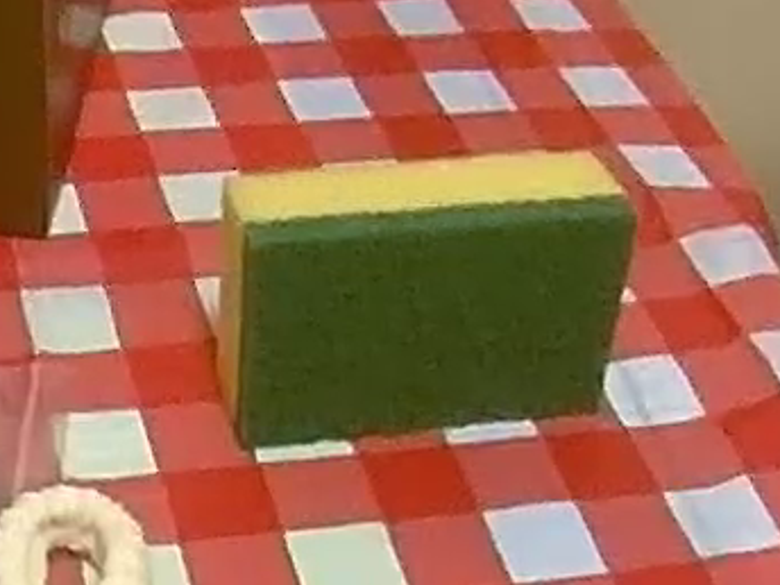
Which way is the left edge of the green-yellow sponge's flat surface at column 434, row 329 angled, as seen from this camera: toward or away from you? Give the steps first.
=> Normal (right, down, forward): [0.31, 0.55, -0.78]
Result: toward
